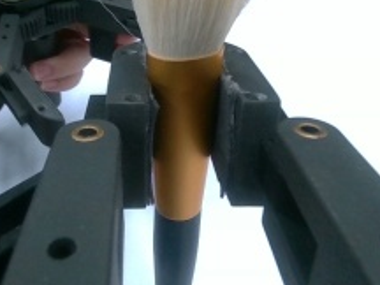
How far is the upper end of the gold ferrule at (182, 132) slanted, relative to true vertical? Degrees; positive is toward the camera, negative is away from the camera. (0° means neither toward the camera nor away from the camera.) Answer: -7
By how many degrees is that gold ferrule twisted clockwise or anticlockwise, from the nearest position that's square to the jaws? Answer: 0°.
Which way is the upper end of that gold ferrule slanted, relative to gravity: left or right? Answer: Right.
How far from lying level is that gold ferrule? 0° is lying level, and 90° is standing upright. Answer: 74°.
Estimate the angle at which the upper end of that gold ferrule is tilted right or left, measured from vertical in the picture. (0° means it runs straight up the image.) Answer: Right by 3°.
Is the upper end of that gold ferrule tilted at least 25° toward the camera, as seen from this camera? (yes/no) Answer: Yes.
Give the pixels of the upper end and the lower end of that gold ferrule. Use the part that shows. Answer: (187, 48) and (178, 219)
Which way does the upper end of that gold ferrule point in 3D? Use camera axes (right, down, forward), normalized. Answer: x=0.06, y=-0.81, z=-0.58
